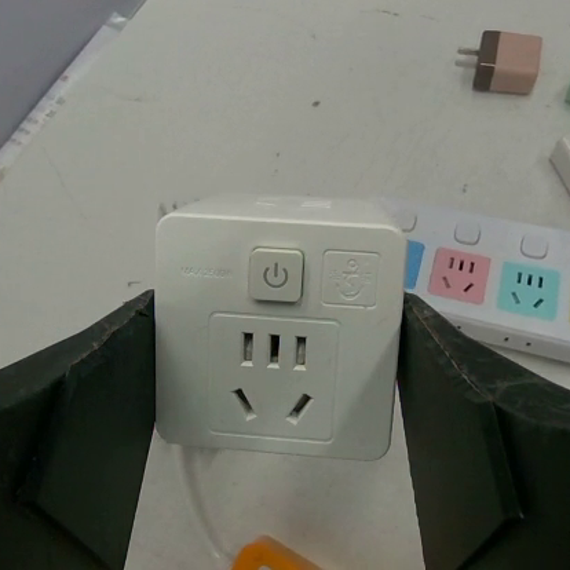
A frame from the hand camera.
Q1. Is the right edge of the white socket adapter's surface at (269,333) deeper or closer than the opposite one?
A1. closer

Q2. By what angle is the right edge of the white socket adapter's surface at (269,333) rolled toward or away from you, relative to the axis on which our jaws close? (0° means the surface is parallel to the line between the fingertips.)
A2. toward me by 4 degrees

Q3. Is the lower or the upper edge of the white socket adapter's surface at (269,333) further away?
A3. the lower edge

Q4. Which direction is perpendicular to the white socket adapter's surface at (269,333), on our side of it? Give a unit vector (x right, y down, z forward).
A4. [-0.11, 0.18, -0.98]

